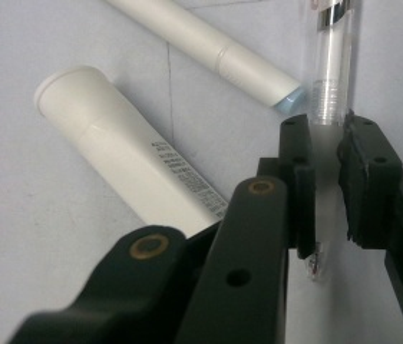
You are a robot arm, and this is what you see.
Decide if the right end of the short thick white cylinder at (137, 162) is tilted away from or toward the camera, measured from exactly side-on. toward
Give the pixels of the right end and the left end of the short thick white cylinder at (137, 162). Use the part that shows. (206, 231) and (51, 76)
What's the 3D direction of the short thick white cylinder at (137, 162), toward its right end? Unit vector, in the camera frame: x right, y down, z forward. x=0.67, y=0.69, z=-0.27
